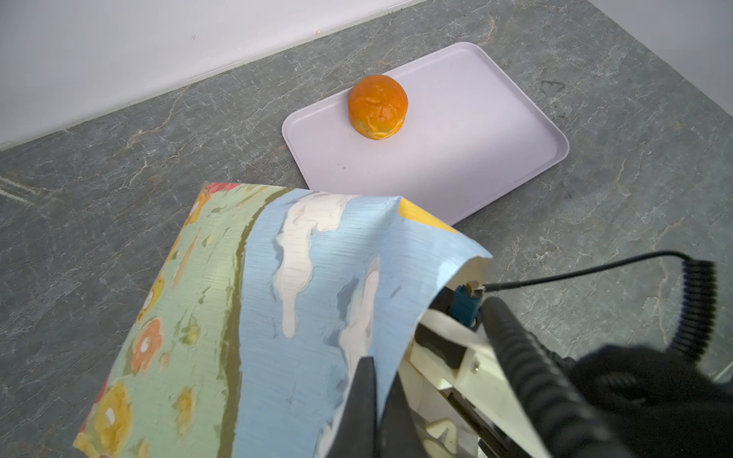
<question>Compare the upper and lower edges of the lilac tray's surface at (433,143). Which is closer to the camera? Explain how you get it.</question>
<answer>Normal (right, down, forward): x=-0.01, y=-0.35, z=-0.94
Result: lower</answer>
